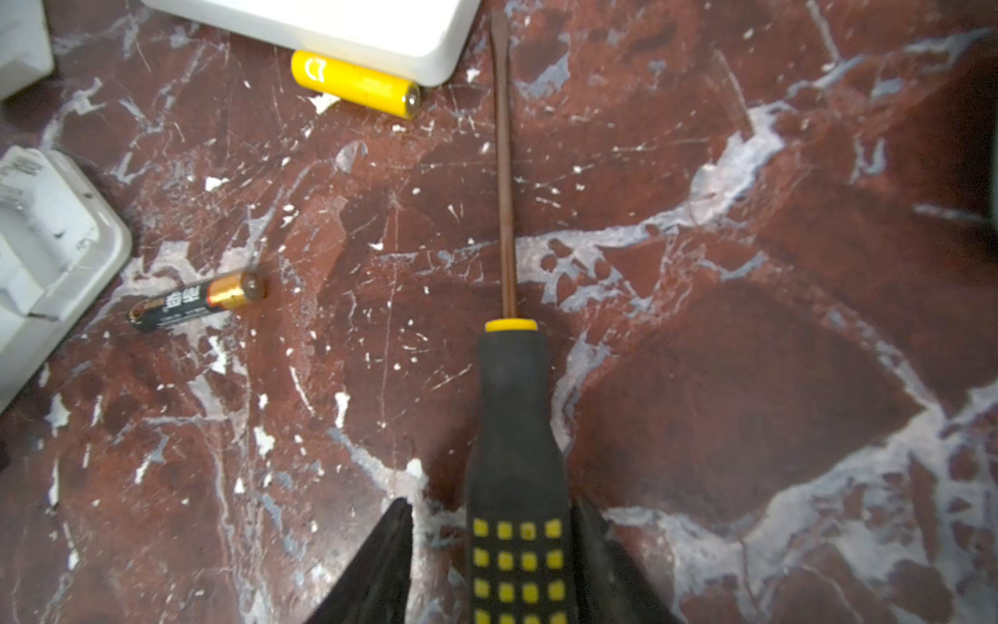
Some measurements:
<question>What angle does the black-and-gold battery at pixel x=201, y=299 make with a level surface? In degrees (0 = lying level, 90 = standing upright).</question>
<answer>1°.</answer>
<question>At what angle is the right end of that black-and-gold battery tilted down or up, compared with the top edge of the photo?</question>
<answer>18° up.</answer>
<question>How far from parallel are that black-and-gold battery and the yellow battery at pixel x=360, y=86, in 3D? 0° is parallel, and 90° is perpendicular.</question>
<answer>36°.</answer>
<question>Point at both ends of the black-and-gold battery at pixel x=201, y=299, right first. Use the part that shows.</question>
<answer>x=261, y=280 and x=130, y=322</answer>
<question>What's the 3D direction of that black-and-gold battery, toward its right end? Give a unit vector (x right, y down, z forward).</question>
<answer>[0.96, -0.26, -0.05]</answer>
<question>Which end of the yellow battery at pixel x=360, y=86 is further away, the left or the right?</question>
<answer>Left.</answer>
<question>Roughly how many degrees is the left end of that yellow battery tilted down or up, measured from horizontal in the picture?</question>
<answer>18° up.</answer>
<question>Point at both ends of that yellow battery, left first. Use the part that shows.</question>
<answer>x=291, y=63 and x=420, y=105</answer>
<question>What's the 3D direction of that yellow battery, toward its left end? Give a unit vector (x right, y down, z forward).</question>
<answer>[-0.93, -0.36, 0.12]</answer>
